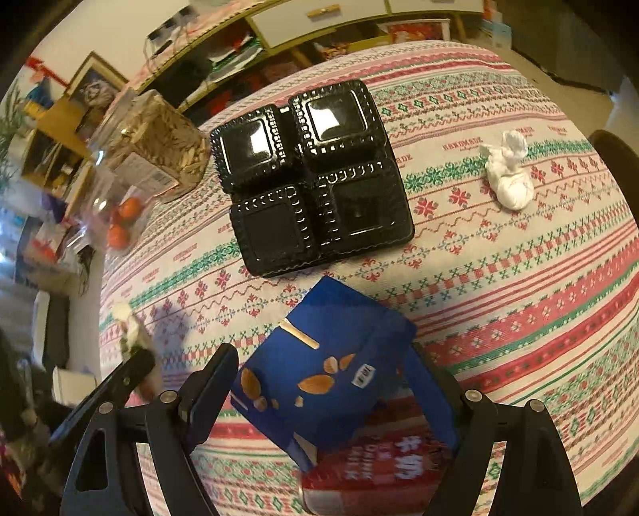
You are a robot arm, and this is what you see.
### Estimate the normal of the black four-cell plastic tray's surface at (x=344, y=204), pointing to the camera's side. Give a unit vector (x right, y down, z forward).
(-0.10, 0.16, -0.98)

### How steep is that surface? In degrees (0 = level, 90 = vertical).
31 degrees

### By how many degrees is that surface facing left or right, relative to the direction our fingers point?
6 degrees left

